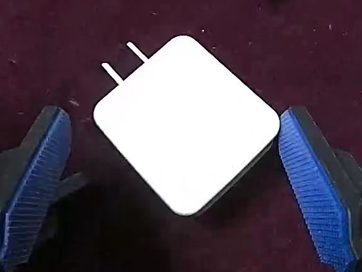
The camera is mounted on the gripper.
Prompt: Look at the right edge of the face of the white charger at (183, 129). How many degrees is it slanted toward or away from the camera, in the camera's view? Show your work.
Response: Normal (right, down, forward): [-0.10, -0.24, -0.96]
Result: 6 deg toward the camera.

